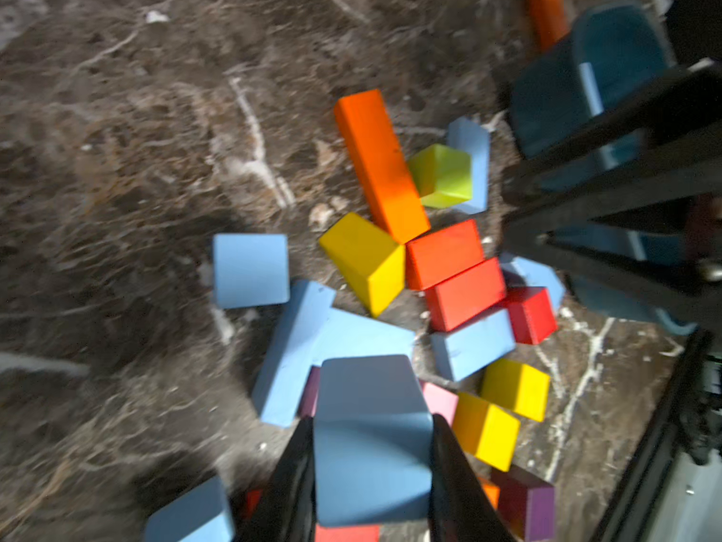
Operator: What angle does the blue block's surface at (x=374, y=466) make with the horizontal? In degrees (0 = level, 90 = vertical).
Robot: 28 degrees
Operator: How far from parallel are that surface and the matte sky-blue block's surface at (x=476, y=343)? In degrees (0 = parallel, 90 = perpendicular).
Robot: 27 degrees
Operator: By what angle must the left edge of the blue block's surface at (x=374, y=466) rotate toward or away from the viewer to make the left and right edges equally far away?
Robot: turn it away from the viewer by 4 degrees
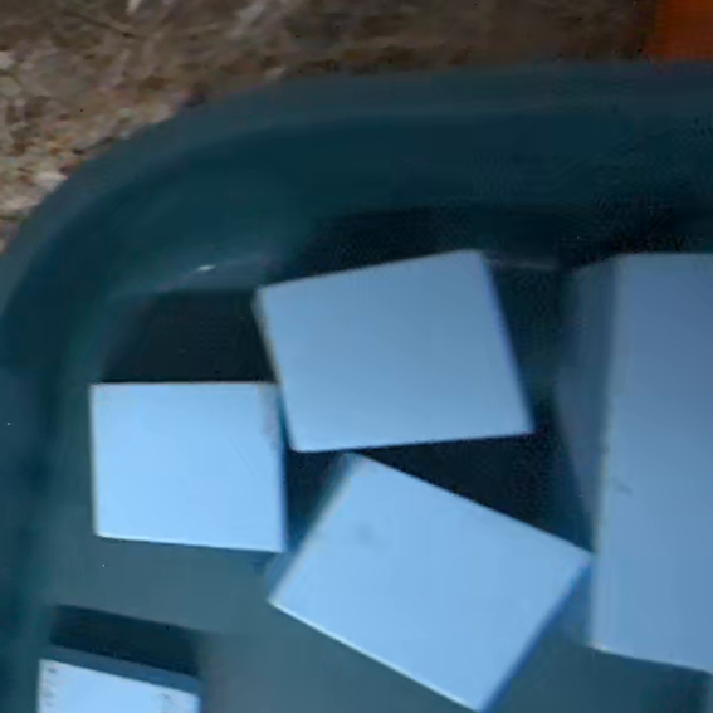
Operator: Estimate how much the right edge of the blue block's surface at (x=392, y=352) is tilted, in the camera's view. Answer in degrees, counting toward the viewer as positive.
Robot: -7
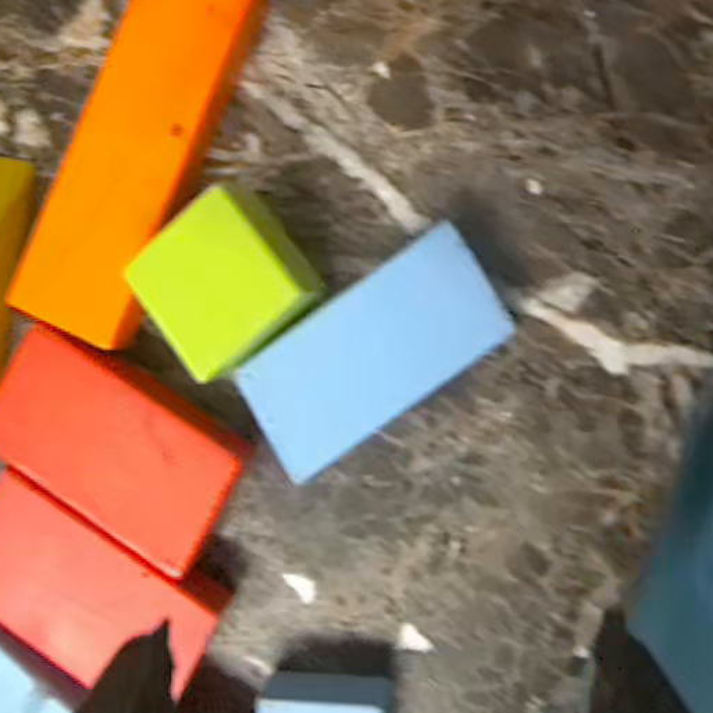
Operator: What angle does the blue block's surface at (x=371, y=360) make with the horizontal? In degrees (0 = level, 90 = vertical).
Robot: 1 degree
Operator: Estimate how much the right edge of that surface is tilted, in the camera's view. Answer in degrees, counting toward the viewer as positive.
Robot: 7
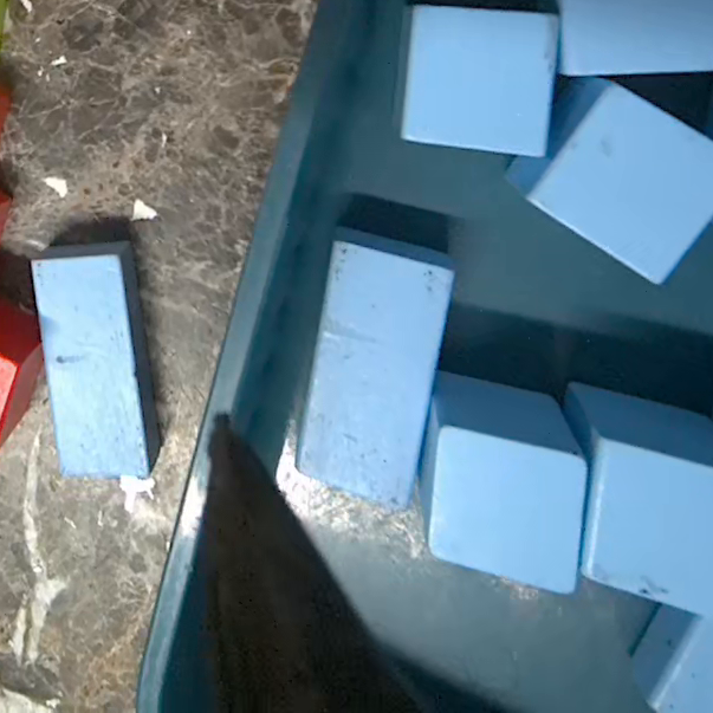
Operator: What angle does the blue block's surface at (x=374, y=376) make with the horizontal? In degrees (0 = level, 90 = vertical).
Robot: 2 degrees
